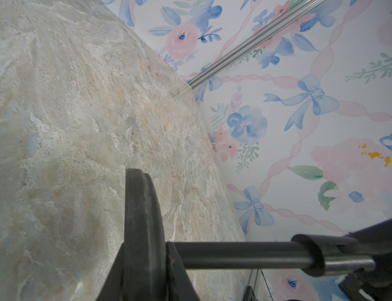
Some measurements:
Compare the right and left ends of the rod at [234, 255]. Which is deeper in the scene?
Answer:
the right end
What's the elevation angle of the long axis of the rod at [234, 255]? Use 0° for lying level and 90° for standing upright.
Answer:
47 deg
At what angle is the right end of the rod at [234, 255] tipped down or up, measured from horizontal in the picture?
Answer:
0 deg
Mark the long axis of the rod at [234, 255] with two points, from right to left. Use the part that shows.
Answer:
[311, 255] and [174, 256]
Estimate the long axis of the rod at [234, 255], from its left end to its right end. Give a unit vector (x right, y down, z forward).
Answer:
[0.96, 0.01, 0.29]
